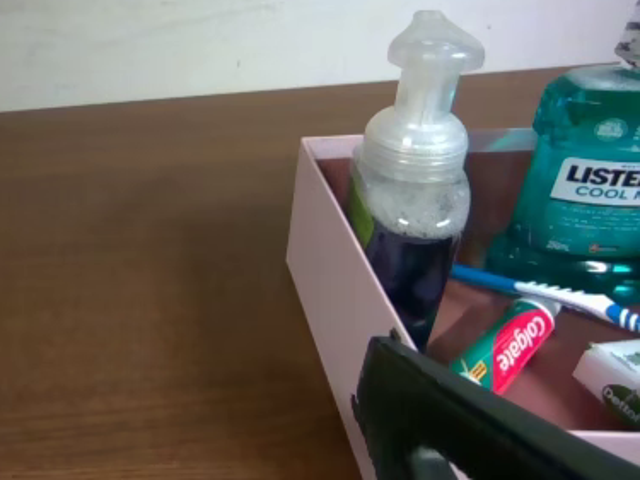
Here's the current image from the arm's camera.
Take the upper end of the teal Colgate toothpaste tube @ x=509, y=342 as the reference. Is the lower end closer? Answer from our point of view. Yes.
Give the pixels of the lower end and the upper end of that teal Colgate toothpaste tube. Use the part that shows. x=473, y=385 and x=547, y=297
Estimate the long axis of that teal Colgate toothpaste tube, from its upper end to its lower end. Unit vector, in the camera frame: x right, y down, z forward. x=-0.56, y=0.42, z=-0.71
